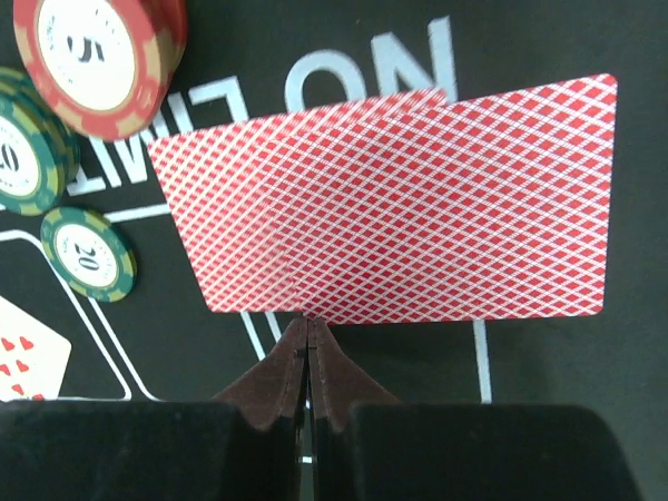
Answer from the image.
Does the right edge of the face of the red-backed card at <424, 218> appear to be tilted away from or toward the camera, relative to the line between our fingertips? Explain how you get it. Normal (right, down, forward): x=-0.24, y=0.47, z=-0.85
Line between the fingertips: x=1.00, y=0.00, z=0.05
Result: Toward.
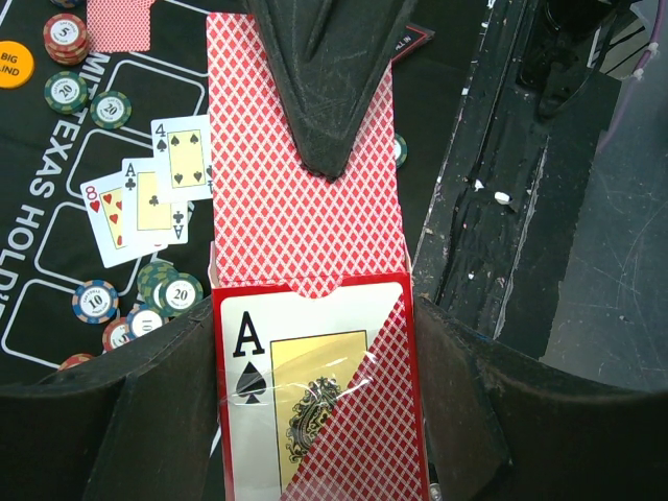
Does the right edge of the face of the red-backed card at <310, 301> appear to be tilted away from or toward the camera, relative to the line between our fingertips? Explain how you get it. Normal (right, down, forward): x=0.22, y=-0.07, z=-0.97
Line between the fingertips: x=1.00, y=0.01, z=0.02
Result: Away.
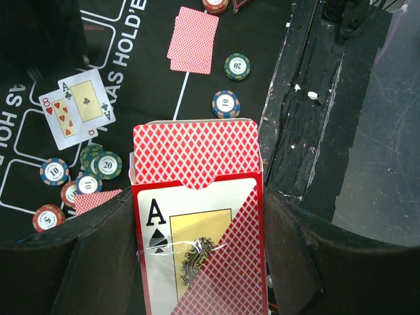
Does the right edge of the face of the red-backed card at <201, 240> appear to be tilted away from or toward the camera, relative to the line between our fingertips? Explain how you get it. Normal (right, down, forward): x=0.17, y=0.03, z=-0.99
Line between the fingertips: x=1.00, y=0.01, z=0.02
Result: Away.
